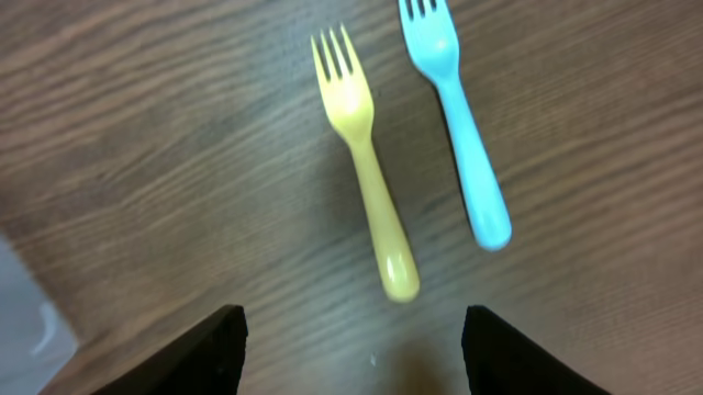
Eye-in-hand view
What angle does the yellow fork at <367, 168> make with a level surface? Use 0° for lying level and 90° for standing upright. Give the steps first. Ends: lower <406, 301>; upper <327, 30>
Axis, upper to lower (right, down, forward): (0.29, 0.93, 0.25)
Up: (0.00, 0.27, -0.96)
Result: 1°
